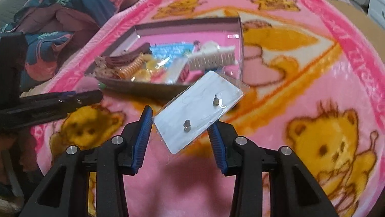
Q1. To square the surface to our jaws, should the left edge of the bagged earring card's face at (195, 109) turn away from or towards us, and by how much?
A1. Turn it 22 deg towards us.

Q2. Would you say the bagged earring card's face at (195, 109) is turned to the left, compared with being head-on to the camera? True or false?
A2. True.

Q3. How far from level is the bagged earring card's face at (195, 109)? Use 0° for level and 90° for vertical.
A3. 10 deg.

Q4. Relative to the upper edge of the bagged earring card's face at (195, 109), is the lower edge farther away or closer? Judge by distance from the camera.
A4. Closer.

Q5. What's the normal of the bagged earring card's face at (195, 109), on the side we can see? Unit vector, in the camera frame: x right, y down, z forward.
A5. x=-0.31, y=-0.48, z=-0.82

